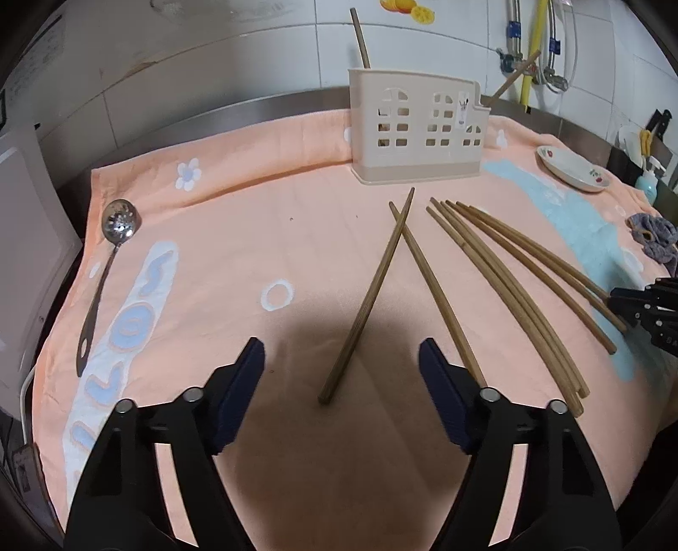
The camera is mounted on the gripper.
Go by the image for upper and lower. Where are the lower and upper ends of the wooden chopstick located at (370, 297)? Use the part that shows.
(322, 404) and (414, 187)
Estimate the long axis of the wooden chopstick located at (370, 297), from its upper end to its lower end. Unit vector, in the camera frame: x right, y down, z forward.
x=-0.38, y=0.68, z=-0.62
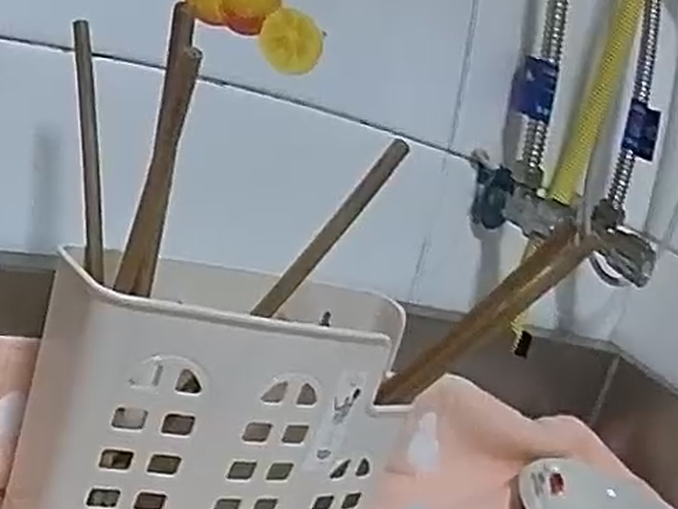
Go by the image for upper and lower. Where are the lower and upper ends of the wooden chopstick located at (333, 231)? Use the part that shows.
(257, 319) and (404, 140)
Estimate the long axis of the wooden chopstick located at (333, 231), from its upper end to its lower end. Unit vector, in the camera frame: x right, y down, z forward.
x=-0.67, y=0.74, z=-0.07
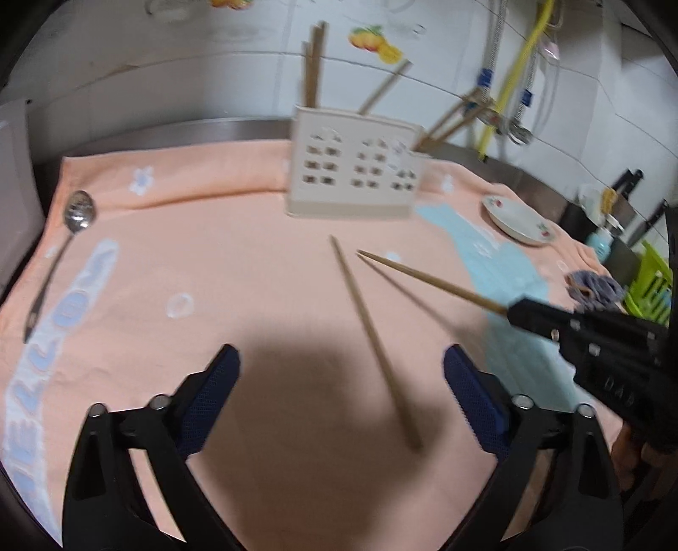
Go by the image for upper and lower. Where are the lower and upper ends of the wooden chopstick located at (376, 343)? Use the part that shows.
(418, 450) and (331, 235)
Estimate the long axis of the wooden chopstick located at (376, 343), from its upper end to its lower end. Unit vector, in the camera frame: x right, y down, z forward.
x=0.25, y=0.66, z=-0.71
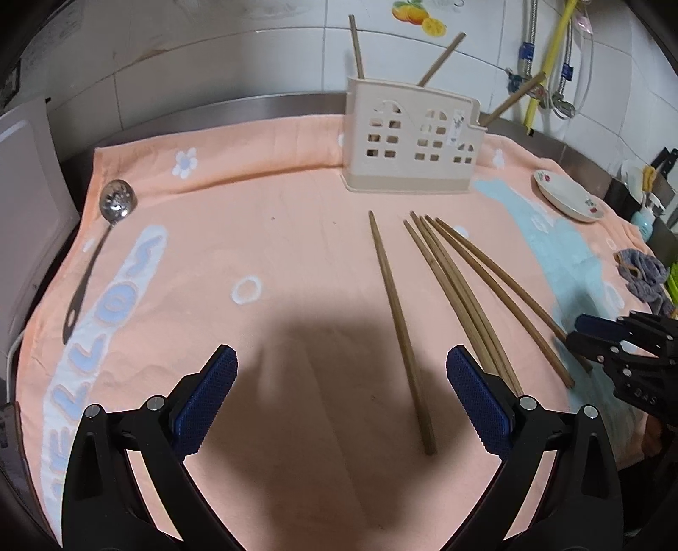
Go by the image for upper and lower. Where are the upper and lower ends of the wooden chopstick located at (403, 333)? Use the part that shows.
(368, 211) and (430, 455)
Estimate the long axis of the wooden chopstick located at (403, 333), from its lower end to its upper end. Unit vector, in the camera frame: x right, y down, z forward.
x=-0.08, y=-0.72, z=0.69
